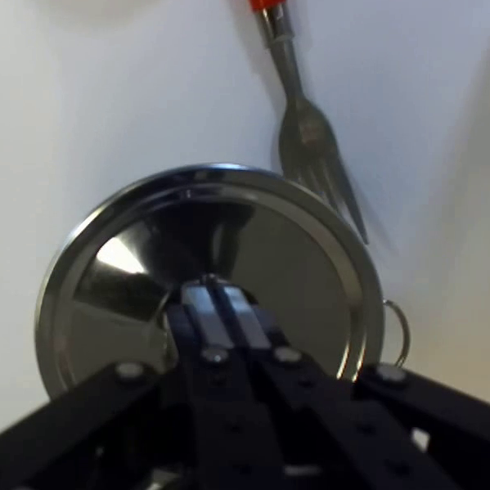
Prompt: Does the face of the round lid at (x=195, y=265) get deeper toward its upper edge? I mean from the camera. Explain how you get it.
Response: Normal (right, down, forward): (0.20, 0.22, -0.95)
Result: no

